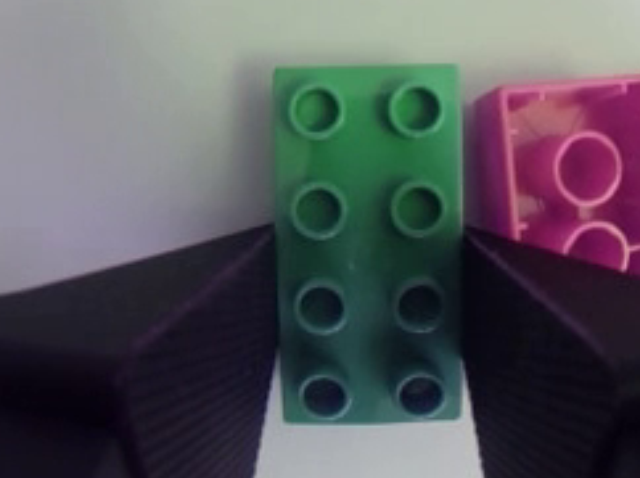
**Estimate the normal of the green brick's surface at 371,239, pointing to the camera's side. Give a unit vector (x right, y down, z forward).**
x=-0.10, y=0.19, z=-0.98

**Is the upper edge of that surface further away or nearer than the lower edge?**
Nearer.

